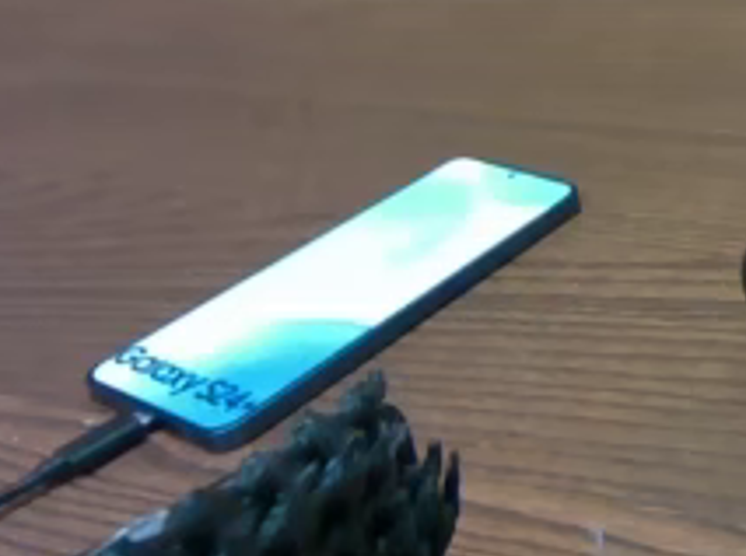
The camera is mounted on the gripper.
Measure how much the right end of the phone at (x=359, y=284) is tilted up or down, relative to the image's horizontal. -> up by 32°
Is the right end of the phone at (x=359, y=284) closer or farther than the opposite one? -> farther
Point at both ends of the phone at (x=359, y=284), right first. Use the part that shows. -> (x=555, y=161) and (x=121, y=433)
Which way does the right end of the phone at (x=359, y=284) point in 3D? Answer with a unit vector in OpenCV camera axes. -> (0.75, -0.51, 0.42)
